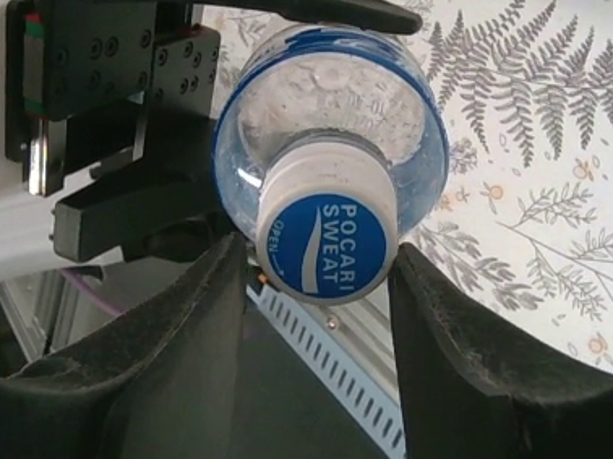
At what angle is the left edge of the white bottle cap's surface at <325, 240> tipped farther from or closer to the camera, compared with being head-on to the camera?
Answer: Farther by 4°.
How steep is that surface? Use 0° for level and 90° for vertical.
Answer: 46°.
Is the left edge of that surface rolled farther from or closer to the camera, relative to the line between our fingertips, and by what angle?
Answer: Farther by 4°.
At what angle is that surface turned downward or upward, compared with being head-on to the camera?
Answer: Down by 26°.
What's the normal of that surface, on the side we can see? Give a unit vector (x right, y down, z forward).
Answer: x=-0.10, y=0.42, z=-0.90
